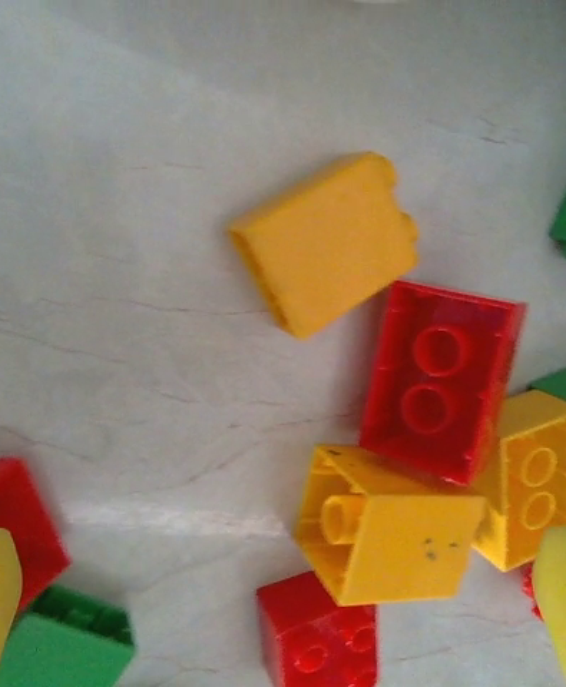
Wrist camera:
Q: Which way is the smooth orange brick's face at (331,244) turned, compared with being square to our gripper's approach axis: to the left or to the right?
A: right
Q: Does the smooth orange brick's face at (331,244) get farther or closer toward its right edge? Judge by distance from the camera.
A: farther
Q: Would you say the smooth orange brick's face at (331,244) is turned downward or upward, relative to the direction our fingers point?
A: up
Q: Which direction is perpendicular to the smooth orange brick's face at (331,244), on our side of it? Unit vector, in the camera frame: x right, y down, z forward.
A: x=0.37, y=0.24, z=-0.90
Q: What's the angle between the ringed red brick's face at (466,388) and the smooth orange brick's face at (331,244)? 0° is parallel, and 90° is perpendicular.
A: 57 degrees
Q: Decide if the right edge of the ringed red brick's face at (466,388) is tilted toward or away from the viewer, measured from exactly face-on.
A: toward
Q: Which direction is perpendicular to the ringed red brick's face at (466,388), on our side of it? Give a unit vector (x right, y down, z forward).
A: x=-0.55, y=-0.01, z=-0.83
